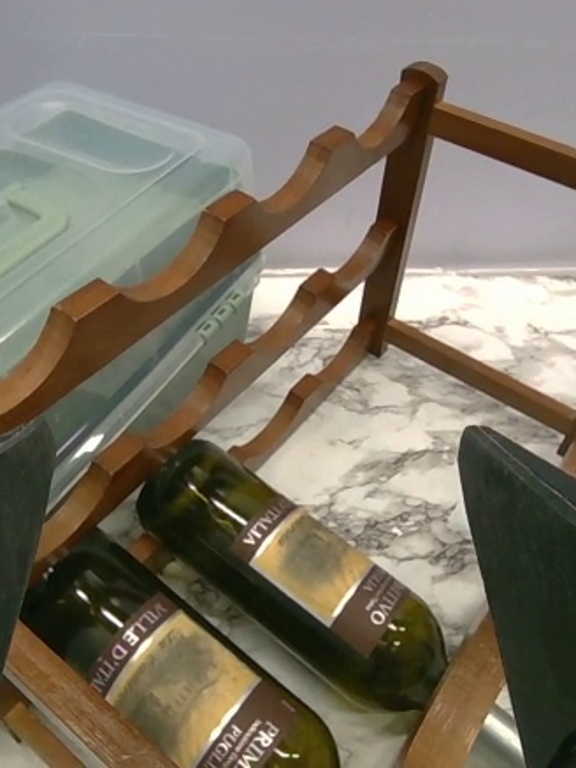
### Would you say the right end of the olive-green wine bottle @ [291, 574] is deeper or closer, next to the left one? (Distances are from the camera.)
closer

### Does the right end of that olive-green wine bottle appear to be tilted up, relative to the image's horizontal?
nope

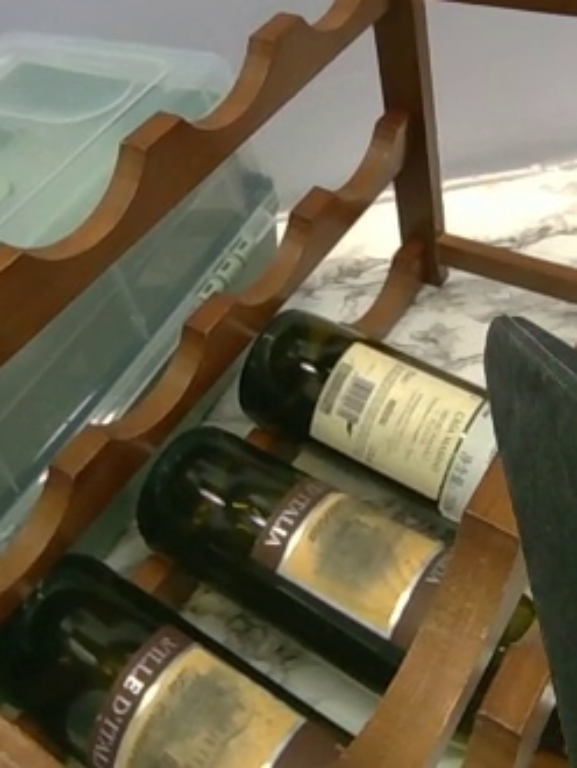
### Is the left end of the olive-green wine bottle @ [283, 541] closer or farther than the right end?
farther

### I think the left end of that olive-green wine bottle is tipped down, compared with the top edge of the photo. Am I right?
nope

